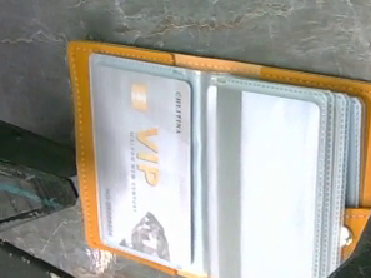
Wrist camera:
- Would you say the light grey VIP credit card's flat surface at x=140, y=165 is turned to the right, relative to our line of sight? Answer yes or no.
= No
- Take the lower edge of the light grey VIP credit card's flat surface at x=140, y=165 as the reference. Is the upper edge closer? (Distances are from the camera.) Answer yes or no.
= Yes
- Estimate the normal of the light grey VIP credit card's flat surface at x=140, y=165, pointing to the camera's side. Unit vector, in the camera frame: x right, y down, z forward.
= x=-0.70, y=0.18, z=-0.69
